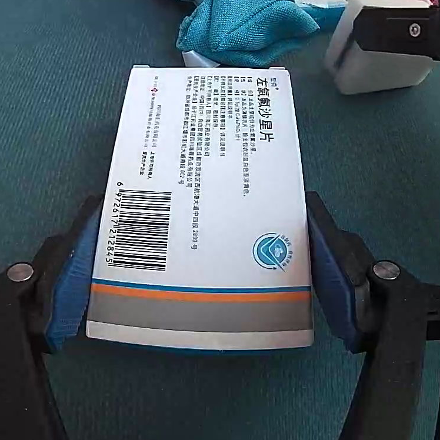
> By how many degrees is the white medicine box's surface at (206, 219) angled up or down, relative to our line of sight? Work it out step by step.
Normal (right, down, forward): (0.03, -0.33, -0.94)
Result: 19 degrees up
